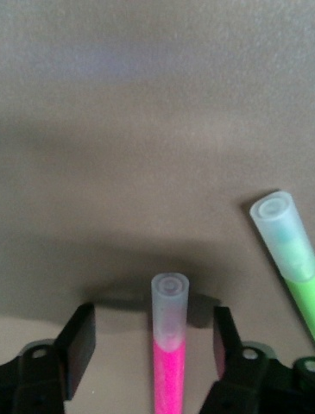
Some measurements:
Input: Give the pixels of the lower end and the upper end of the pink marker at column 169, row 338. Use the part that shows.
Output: column 169, row 413 and column 169, row 272
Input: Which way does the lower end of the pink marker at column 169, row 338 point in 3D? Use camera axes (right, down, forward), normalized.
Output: [0.02, 0.87, 0.50]
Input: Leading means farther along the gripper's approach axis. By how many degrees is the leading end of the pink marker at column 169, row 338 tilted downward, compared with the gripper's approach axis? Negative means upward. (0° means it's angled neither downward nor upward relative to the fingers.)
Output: 64
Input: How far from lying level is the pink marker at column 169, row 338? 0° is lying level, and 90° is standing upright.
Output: 2°
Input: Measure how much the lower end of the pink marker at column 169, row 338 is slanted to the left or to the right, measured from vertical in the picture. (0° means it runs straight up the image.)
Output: 0°
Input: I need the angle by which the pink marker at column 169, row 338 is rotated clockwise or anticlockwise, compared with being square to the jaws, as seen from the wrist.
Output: 2° clockwise
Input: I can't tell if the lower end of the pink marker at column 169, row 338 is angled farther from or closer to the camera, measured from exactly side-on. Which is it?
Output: farther from the camera
